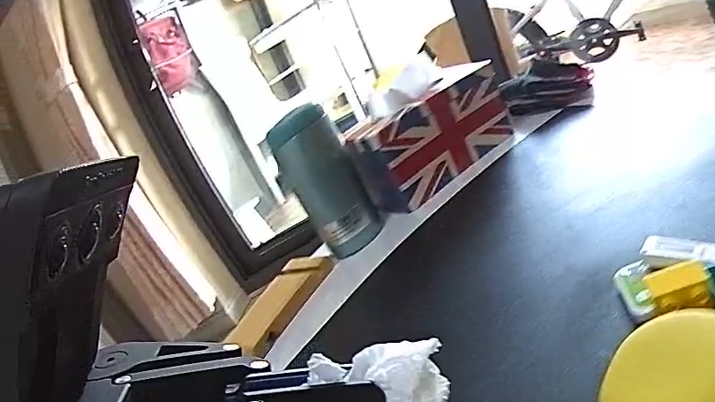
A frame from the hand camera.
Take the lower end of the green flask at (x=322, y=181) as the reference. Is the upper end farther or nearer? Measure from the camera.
nearer
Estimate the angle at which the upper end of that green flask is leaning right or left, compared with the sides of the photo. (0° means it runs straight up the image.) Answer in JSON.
{"direction": "left", "degrees": 29}
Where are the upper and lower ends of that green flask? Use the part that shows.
(x=287, y=114) and (x=362, y=248)
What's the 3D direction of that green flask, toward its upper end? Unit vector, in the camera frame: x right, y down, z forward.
(-0.51, -0.82, -0.26)
